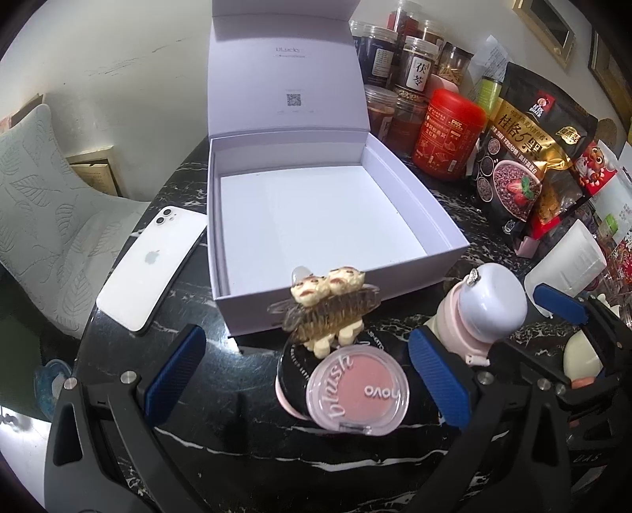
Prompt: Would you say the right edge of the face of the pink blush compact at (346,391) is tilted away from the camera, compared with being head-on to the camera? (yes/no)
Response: yes

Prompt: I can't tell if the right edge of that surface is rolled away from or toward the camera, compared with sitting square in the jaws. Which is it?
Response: away from the camera

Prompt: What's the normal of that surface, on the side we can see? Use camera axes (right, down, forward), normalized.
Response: x=0.24, y=-0.58, z=-0.78

